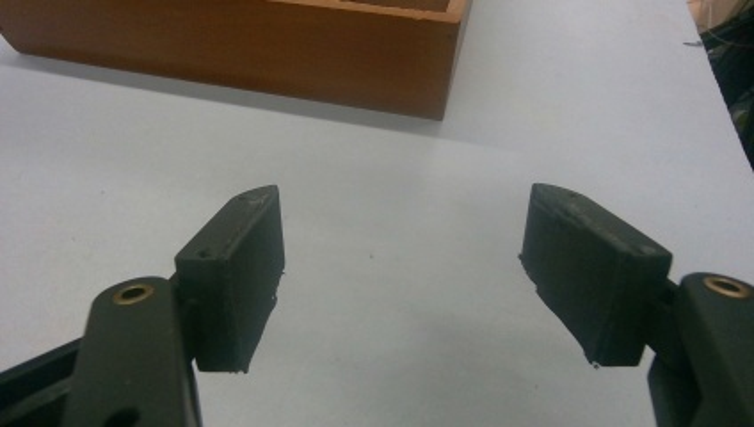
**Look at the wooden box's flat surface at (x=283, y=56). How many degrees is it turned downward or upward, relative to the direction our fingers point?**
Down by 38 degrees

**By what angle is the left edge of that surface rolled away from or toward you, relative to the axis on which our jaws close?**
Away by 14 degrees

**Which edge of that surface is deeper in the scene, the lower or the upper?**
Lower

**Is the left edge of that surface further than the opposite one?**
Yes

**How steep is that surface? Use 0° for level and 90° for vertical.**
88 degrees

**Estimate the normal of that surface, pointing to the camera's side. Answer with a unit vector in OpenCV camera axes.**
x=-0.25, y=0.81, z=-0.54

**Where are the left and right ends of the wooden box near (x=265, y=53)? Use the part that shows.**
(x=0, y=29) and (x=460, y=69)

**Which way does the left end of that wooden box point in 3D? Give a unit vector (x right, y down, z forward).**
x=-0.97, y=-0.16, z=0.20

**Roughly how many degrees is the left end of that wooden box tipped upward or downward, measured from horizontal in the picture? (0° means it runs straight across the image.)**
Up by 5 degrees

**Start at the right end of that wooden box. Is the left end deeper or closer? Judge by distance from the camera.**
Deeper

